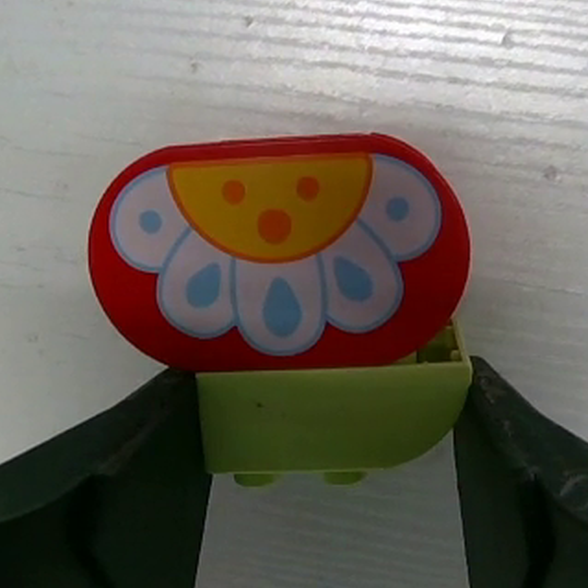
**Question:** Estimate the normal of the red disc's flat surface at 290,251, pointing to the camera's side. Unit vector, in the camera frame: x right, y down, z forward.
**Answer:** (-0.11, 0.24, -0.97)

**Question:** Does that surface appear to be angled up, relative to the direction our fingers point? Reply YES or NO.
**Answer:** YES

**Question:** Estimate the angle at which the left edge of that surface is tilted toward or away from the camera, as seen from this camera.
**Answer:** Away by 7 deg.

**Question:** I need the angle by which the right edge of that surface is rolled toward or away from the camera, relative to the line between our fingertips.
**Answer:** Toward by 1 deg.

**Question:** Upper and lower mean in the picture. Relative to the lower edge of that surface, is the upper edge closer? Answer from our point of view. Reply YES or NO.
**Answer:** YES

